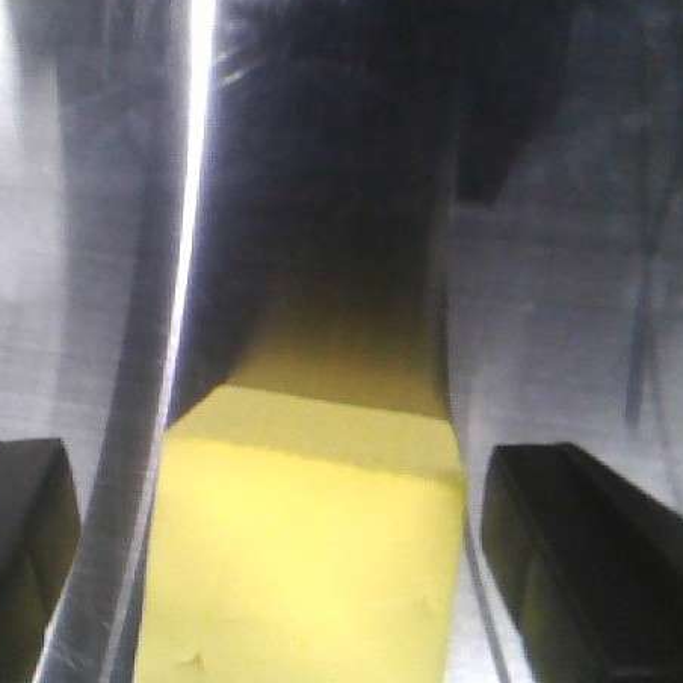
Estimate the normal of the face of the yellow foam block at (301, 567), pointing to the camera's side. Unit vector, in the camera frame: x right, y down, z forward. (-0.08, 0.00, -1.00)
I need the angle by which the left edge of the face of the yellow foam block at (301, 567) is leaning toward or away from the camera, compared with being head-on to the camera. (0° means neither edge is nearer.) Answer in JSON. {"direction": "away", "degrees": 8}
